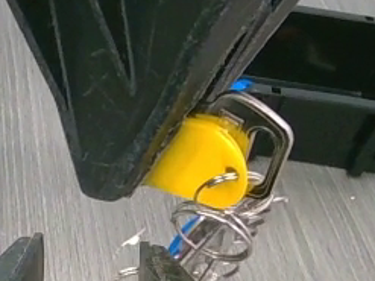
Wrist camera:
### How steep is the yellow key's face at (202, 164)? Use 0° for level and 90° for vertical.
79 degrees

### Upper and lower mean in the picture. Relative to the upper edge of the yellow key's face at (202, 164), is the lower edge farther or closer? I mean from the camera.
farther

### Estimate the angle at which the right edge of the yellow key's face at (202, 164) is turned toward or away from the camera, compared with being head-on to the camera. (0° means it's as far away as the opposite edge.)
33 degrees toward

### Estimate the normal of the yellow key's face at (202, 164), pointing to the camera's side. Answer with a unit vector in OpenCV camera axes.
[-0.51, 0.38, -0.77]

